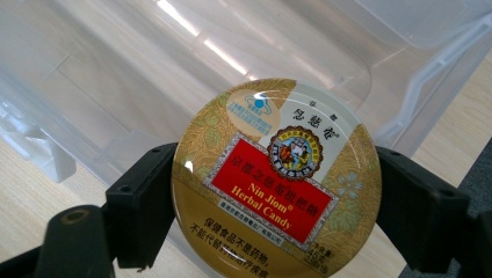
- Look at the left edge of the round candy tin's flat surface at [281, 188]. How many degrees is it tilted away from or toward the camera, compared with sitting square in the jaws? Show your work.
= Normal (right, down, forward): [-0.03, -0.03, -1.00]
Line between the fingertips: [1.00, 0.01, 0.01]
Result: away by 2°
